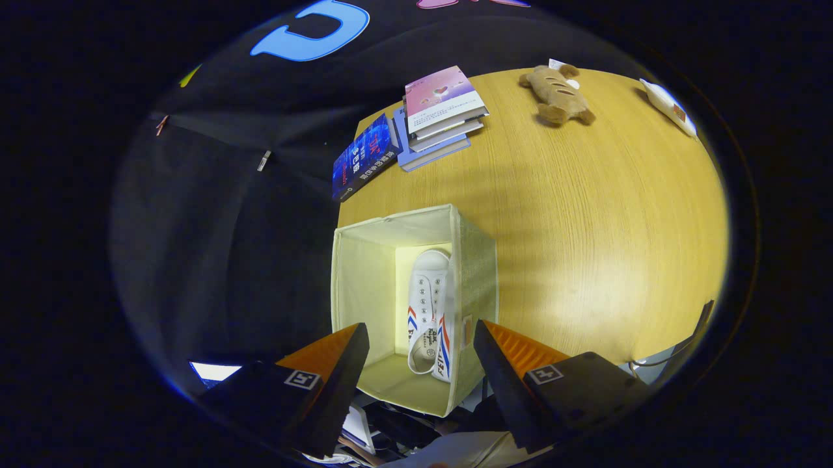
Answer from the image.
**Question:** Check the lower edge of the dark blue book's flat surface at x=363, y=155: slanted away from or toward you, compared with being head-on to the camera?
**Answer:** toward

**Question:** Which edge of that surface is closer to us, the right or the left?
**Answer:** right

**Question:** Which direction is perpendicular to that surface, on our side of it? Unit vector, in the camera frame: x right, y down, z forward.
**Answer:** (-0.67, -0.13, -0.73)

